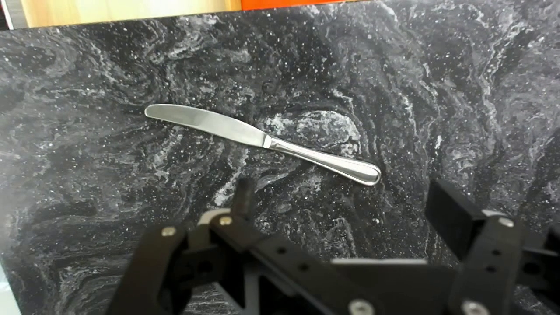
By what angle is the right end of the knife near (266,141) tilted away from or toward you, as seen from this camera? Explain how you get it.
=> Ends: right (380,178); left (147,102)
Axis, left to right (right, down, forward): (0.95, 0.31, 0.08)
Result: 1 degree away from me
